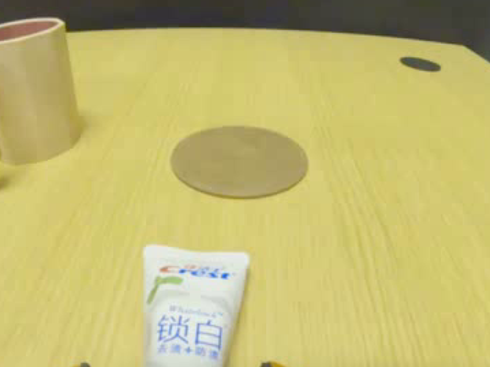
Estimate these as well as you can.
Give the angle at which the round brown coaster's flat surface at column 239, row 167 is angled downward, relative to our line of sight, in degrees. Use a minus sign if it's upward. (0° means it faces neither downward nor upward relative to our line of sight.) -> -55
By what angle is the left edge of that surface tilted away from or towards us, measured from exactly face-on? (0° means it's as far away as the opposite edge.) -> 4° towards
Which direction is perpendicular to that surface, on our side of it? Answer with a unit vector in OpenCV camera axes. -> x=0.05, y=-0.79, z=-0.61
